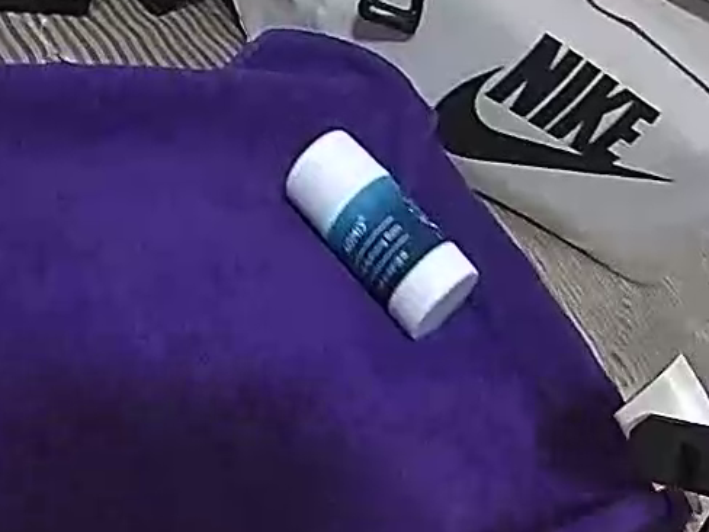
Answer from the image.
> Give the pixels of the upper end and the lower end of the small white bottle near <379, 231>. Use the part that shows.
<304, 150> and <450, 315>
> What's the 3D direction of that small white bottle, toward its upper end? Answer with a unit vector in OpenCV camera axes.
(-0.65, -0.71, 0.28)
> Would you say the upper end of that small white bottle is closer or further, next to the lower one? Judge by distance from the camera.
Further
